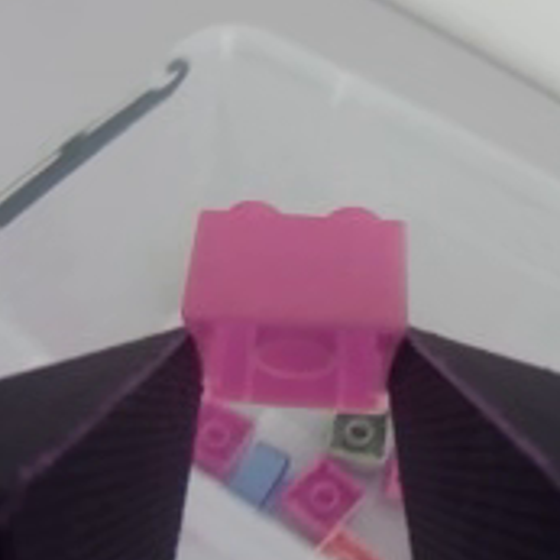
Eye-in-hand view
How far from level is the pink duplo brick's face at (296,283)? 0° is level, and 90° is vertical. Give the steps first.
Normal (right, down, forward): [0.00, -0.42, -0.91]
Up: [0.08, -0.57, -0.82]
Result: 11°
